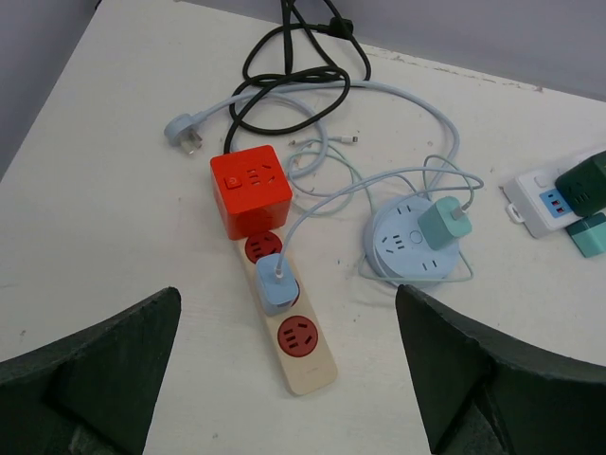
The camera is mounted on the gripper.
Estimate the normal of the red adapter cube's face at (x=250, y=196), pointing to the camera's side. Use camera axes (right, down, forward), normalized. (0.12, -0.42, -0.90)
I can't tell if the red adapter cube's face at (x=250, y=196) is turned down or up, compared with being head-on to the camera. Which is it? up
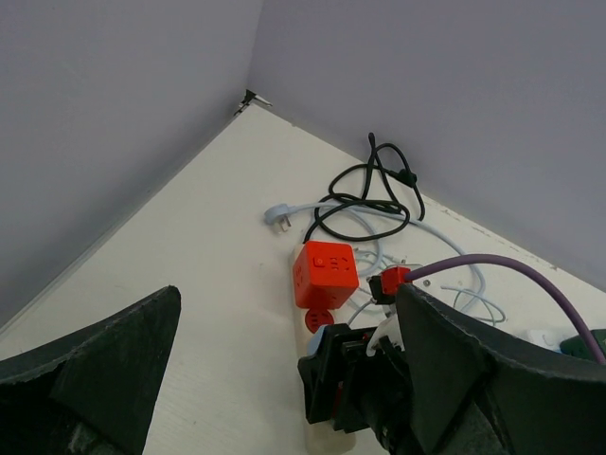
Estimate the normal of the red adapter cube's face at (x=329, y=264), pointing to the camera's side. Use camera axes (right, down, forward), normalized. (0.27, -0.60, -0.75)
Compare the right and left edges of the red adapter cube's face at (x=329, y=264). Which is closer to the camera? left
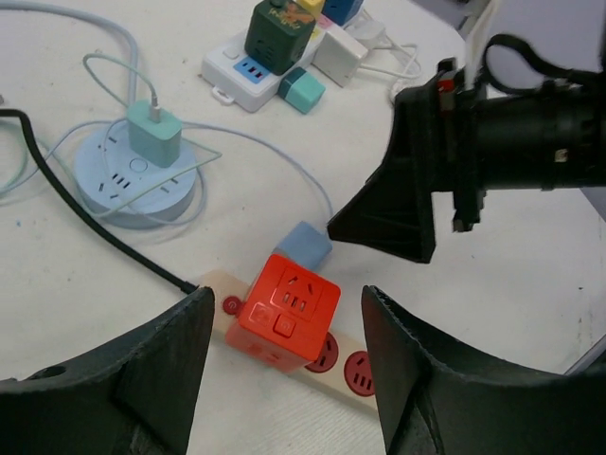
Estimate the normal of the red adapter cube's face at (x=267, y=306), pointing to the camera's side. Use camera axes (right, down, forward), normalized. (0.33, -0.45, -0.83)
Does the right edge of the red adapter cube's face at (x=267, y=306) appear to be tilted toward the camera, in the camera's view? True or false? false
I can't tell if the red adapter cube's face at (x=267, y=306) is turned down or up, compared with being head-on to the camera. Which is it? up
